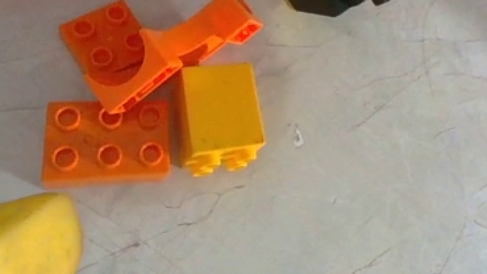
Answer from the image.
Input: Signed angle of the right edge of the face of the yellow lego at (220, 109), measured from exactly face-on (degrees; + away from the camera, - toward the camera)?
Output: 13
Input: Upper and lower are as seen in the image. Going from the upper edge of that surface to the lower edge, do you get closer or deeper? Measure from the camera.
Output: Closer
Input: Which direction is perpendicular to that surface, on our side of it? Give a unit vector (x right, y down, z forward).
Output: [0.25, -0.23, -0.94]
